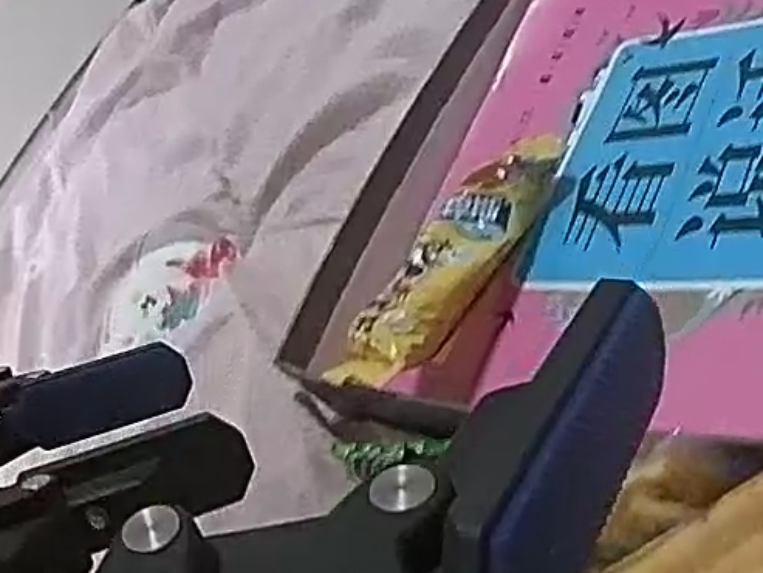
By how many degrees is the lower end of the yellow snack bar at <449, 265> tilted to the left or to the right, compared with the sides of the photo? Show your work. Ends: lower <347, 397>; upper <557, 136>
Result: to the left by 39 degrees
